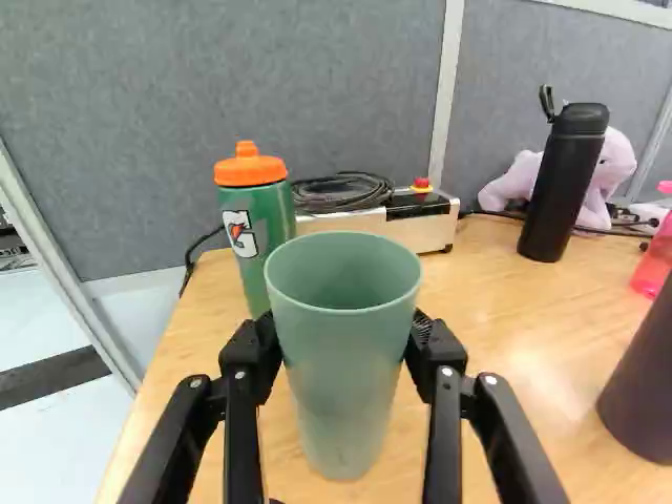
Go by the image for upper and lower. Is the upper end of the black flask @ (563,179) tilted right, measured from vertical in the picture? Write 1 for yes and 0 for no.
1
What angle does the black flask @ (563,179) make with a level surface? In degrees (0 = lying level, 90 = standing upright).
87 deg.
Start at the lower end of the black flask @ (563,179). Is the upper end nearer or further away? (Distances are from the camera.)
Nearer.
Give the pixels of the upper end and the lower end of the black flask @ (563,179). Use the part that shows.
(591,81) and (537,260)
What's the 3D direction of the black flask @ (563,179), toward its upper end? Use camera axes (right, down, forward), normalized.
[-0.07, -0.91, -0.42]
